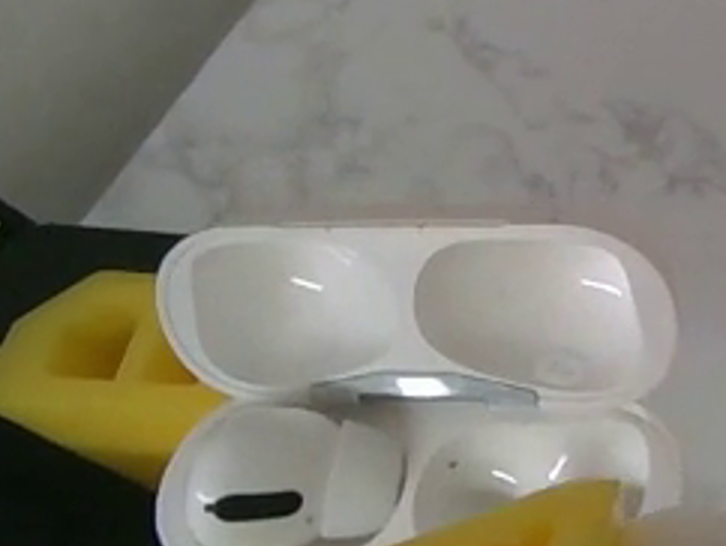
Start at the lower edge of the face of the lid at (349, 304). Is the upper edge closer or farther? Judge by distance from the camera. Closer.
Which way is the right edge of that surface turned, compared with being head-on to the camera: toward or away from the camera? Toward.
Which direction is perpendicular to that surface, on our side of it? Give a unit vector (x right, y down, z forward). x=-0.44, y=0.44, z=-0.79
